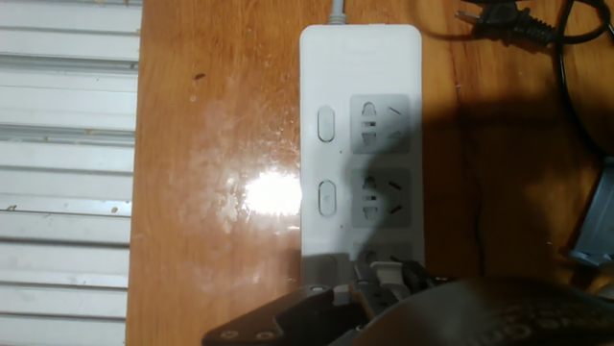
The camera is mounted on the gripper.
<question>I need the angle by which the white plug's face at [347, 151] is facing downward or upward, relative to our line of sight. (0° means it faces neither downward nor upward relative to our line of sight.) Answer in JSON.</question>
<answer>{"direction": "up", "degrees": 4}</answer>
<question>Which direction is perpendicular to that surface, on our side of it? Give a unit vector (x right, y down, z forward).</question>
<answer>(-0.01, -0.03, -1.00)</answer>
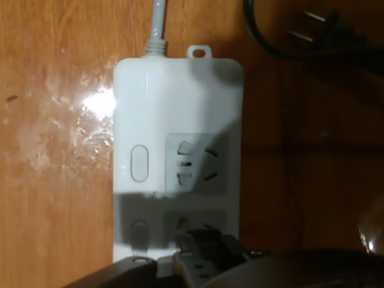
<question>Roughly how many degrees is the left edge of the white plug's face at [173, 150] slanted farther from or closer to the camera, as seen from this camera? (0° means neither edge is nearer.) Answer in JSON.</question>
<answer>{"direction": "closer", "degrees": 3}</answer>
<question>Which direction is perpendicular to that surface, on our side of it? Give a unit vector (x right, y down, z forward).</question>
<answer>(0.10, 0.12, -0.99)</answer>
